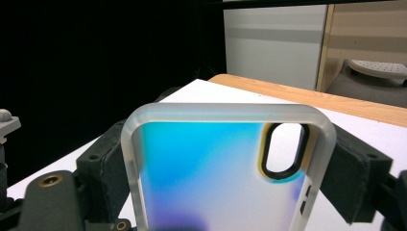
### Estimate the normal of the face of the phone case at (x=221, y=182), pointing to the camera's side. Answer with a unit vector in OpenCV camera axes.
x=0.04, y=0.38, z=-0.92

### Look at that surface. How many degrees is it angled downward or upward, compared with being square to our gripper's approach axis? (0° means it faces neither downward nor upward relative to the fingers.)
4 deg downward.

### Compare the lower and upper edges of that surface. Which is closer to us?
The upper edge.

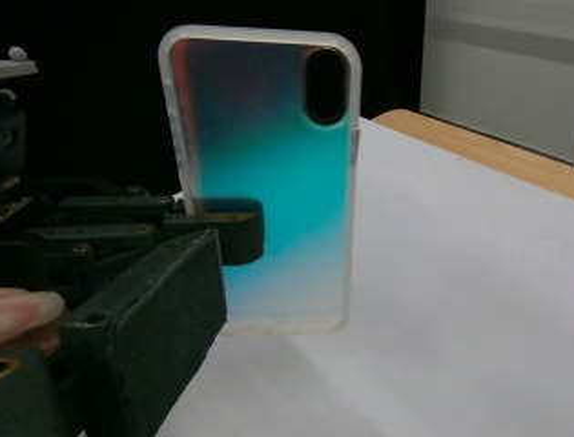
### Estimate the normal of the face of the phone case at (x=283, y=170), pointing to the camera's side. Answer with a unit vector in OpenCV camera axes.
x=-0.10, y=0.49, z=-0.86

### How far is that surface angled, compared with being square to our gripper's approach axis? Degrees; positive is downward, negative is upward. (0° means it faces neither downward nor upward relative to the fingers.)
12

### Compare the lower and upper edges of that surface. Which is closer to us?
The upper edge.

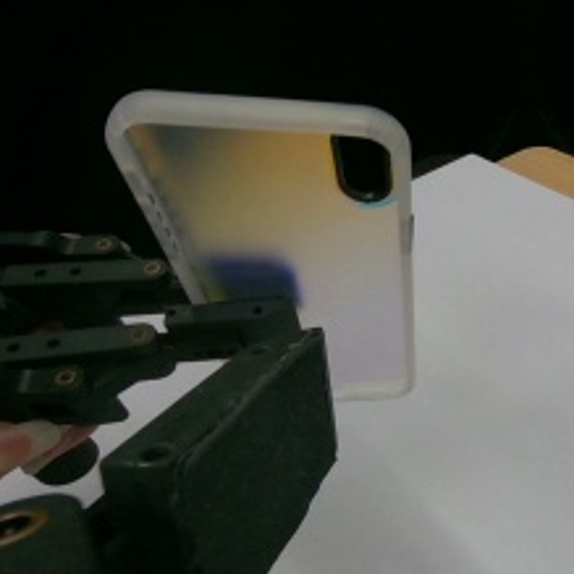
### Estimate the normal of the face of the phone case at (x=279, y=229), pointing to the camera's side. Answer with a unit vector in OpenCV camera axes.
x=-0.09, y=0.78, z=-0.62

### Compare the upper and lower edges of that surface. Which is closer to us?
The upper edge.

